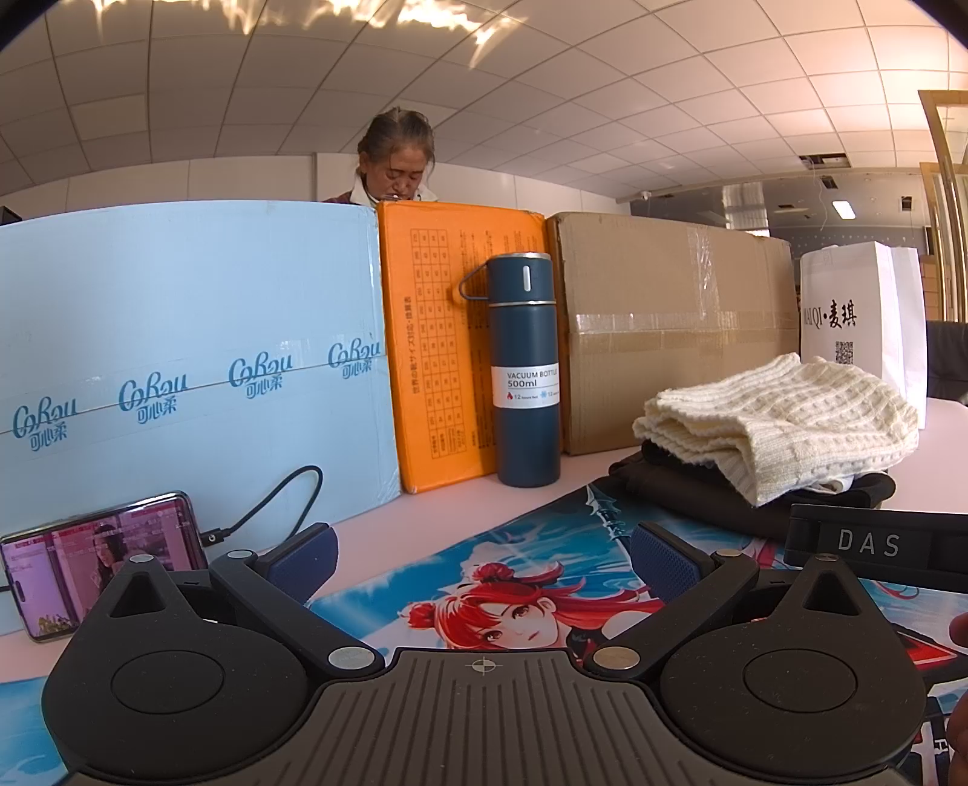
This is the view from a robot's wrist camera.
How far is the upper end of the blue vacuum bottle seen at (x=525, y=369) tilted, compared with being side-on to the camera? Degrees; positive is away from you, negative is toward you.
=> -7
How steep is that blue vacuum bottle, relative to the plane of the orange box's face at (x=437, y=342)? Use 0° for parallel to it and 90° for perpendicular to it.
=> 2°
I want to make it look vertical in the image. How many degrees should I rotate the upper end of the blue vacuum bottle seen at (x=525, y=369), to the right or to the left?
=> turn it to the right by 3°
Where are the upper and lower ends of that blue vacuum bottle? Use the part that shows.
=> (x=519, y=252) and (x=529, y=487)
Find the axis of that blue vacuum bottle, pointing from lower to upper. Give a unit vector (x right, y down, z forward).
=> x=-0.06, y=-0.99, z=-0.16
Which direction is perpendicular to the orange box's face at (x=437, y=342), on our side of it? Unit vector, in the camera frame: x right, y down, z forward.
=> x=0.54, y=0.06, z=-0.84
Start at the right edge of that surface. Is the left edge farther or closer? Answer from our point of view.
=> closer
